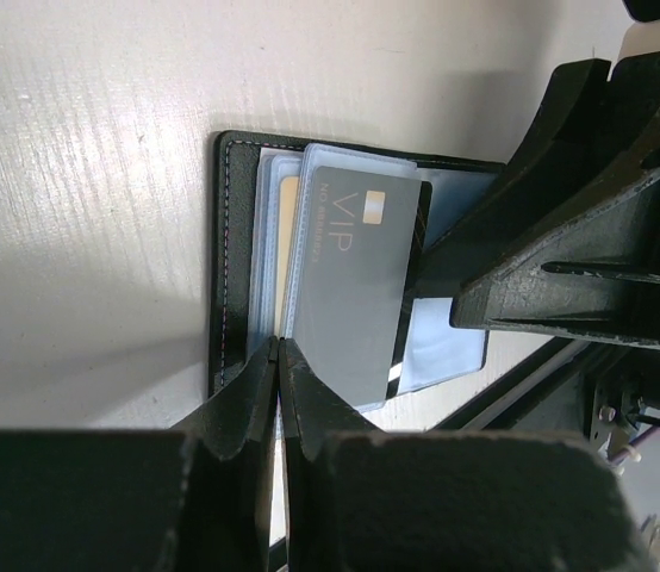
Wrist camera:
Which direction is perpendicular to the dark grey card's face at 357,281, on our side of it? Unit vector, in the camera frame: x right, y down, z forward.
[0.66, 0.22, -0.72]
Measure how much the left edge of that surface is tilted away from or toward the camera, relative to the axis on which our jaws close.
36 degrees toward the camera
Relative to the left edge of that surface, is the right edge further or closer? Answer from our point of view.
further
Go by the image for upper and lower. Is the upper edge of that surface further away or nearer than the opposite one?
nearer
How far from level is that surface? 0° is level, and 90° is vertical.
2 degrees
